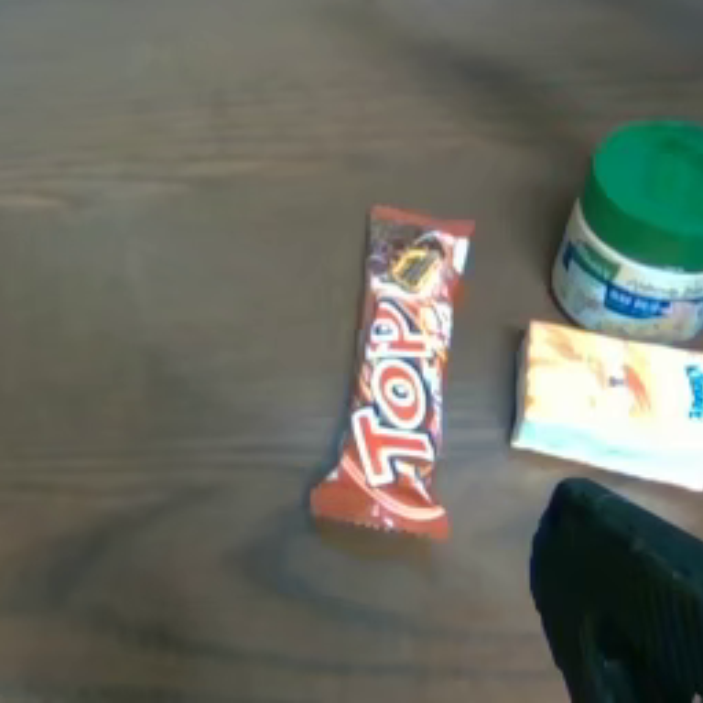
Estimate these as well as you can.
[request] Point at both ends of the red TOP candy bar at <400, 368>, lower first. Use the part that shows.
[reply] <378, 531> and <420, 212>
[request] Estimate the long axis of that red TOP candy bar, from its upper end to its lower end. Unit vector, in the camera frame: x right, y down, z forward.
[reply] x=-0.16, y=0.84, z=-0.51
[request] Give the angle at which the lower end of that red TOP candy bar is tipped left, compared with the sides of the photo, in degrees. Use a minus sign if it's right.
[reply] 8
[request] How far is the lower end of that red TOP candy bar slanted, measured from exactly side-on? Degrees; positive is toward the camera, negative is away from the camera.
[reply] 31
